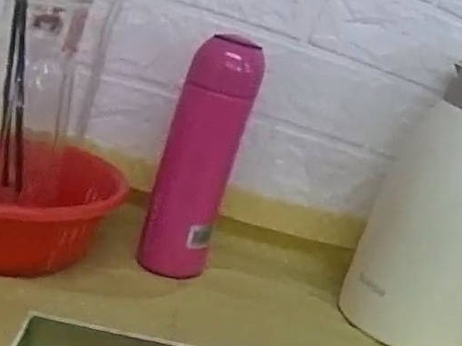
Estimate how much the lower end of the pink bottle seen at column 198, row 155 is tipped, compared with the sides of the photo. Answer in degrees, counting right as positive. -18
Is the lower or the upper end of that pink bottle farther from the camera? lower
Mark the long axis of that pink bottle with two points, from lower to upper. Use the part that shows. column 165, row 276 and column 241, row 37
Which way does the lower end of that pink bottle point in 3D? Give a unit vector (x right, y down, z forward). x=-0.29, y=0.93, z=0.21
